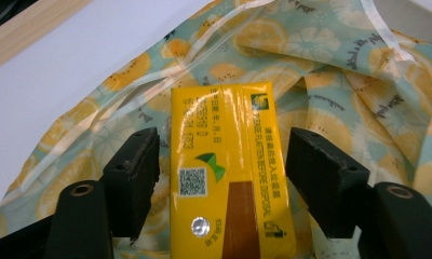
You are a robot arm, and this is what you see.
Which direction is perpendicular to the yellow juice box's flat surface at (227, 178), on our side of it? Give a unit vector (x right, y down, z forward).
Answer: (-0.02, -0.31, -0.95)
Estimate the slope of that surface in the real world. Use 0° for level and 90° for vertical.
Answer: 2°
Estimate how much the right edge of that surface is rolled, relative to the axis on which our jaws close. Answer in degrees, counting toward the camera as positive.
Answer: 4
